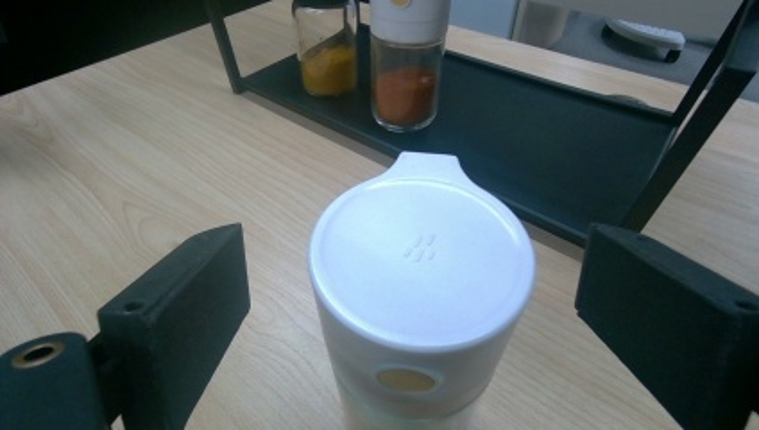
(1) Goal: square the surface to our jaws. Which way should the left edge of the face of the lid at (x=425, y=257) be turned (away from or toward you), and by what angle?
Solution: 0 degrees
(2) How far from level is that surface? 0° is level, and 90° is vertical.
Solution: 2 degrees
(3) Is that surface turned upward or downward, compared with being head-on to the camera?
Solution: up
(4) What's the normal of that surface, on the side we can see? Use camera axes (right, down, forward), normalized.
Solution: x=0.00, y=-0.67, z=-0.74
